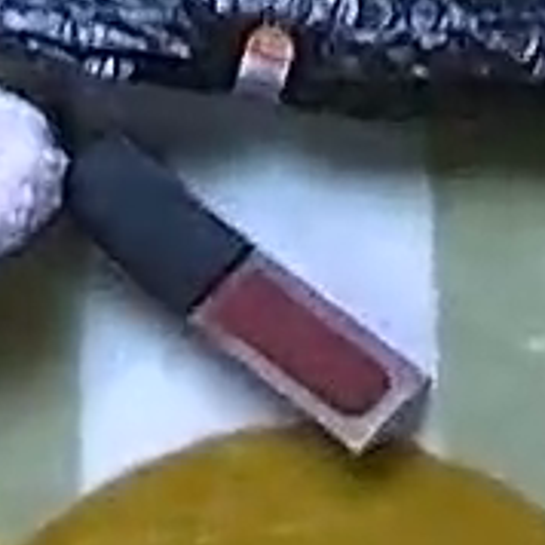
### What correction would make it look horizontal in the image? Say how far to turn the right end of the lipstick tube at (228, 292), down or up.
Turn it up by 39 deg

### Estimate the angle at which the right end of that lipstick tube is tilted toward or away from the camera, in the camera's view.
Toward the camera by 5 deg

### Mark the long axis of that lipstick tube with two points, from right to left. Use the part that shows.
(411, 431) and (51, 144)

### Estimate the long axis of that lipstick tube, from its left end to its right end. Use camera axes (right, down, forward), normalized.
x=0.76, y=0.65, z=-0.08

